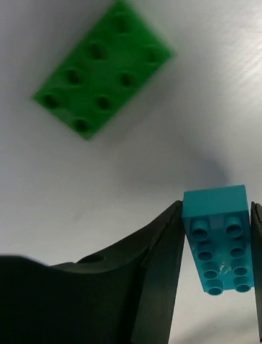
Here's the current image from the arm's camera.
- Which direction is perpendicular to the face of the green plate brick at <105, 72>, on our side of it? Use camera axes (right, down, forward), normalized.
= [-0.23, 0.48, -0.85]
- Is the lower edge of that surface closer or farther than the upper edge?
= farther
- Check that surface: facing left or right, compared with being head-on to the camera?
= left
